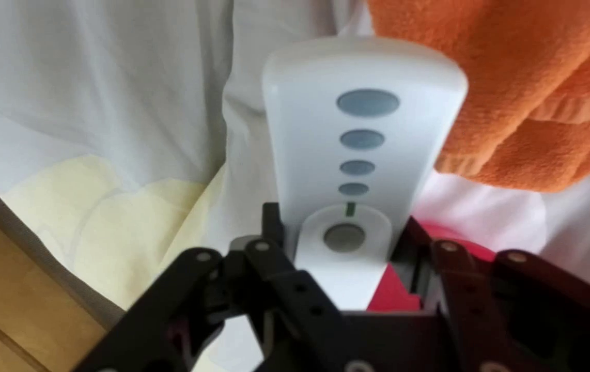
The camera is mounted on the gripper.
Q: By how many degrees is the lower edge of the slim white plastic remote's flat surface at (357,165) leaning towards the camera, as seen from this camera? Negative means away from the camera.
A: -38
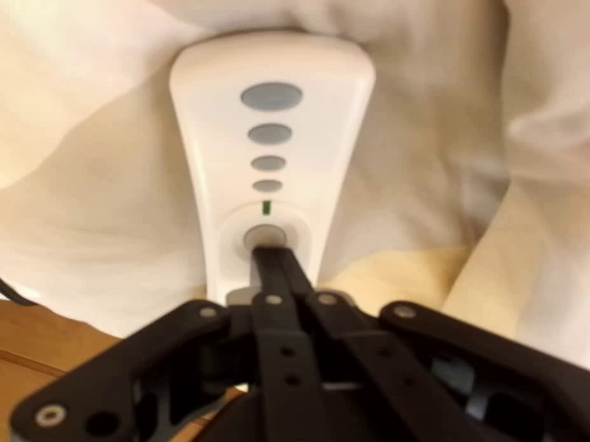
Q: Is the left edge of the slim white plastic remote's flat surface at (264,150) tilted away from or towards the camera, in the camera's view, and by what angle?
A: Towards the camera by 7°.
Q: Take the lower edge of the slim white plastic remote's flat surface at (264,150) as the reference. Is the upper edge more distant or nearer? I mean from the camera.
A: Nearer.
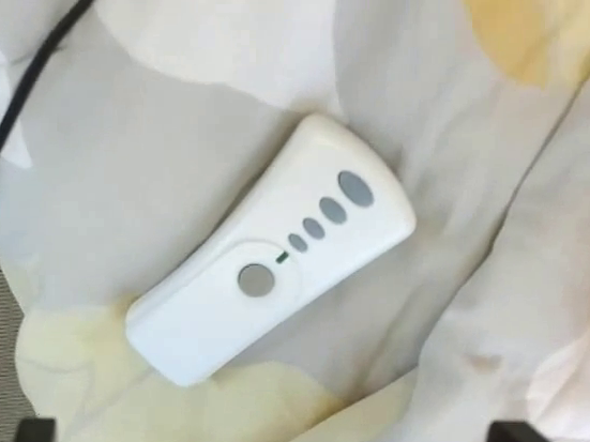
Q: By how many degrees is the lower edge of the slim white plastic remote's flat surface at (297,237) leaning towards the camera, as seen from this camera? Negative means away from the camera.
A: -18
